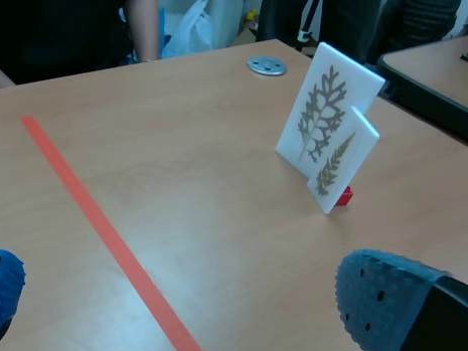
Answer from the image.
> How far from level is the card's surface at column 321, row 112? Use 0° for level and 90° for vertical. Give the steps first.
Normal (right, down, forward): (-0.78, 0.18, -0.60)
Up: (0.22, -0.77, -0.60)
Result: 87 degrees.
